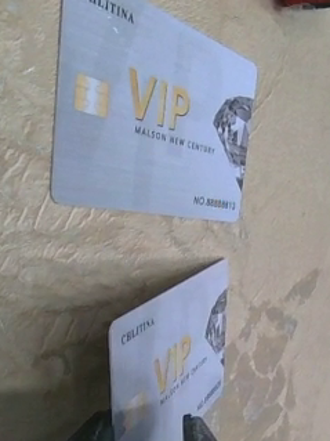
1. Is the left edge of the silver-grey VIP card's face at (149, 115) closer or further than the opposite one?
Closer
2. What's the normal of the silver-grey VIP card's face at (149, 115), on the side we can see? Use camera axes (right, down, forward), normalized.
[0.76, 0.08, -0.64]
